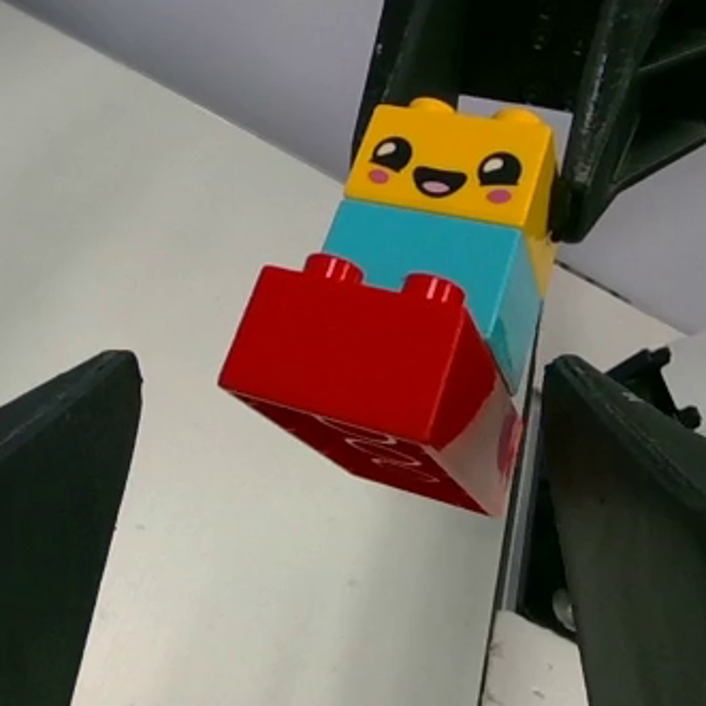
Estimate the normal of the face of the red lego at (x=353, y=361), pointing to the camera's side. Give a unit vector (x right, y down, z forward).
x=-0.28, y=-0.28, z=-0.92
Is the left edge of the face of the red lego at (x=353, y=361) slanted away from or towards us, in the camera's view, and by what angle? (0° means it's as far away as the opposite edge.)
17° away.
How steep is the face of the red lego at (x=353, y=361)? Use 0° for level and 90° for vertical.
46°.
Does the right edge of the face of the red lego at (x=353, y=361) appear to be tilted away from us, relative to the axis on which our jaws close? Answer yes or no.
No.
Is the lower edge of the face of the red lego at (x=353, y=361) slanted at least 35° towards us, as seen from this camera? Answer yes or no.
No.
